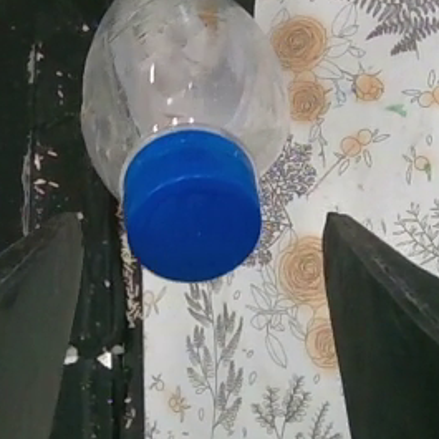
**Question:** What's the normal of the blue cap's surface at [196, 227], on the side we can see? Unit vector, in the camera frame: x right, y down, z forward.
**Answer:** [0.11, 0.50, -0.86]

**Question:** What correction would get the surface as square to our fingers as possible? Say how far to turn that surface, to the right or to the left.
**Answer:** turn it 6 degrees to the left

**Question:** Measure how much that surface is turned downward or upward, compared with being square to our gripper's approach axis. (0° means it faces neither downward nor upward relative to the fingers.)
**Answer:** 27 degrees upward

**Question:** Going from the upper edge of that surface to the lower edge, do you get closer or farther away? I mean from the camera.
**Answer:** farther away

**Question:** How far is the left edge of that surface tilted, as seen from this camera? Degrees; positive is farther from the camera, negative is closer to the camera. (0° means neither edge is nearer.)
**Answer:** -5

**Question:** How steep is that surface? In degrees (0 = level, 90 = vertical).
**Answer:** 49 degrees

